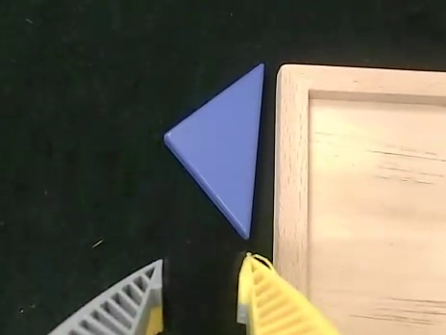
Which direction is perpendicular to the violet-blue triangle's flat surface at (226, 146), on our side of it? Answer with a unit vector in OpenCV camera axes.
(0.09, -0.26, -0.96)
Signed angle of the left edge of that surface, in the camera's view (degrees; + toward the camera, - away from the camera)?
6
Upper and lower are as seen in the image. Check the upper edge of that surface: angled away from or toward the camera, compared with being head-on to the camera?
Away.
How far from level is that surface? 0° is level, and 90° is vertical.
1 degree.
